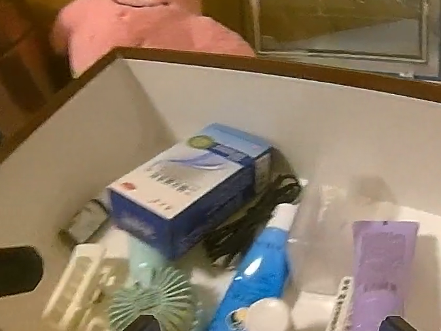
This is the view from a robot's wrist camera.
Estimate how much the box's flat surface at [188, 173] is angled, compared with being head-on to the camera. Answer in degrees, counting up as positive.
55
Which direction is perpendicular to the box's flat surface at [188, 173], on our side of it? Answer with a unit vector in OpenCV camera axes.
x=-0.03, y=-0.83, z=-0.56
